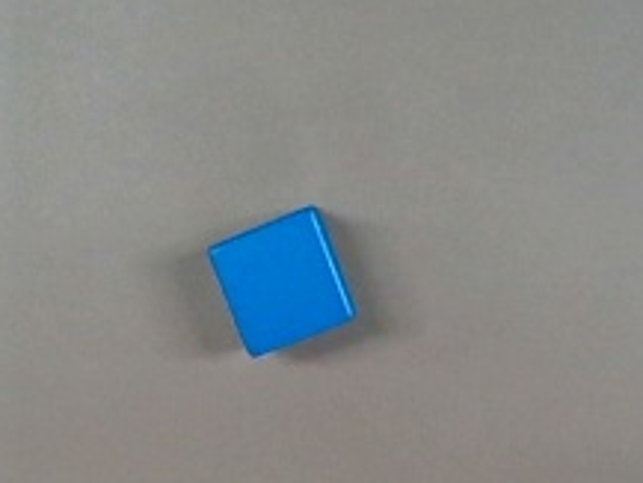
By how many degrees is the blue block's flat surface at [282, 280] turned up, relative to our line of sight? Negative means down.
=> 0
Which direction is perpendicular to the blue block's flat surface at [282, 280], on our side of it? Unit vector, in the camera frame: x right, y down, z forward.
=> (0.01, -0.04, -1.00)
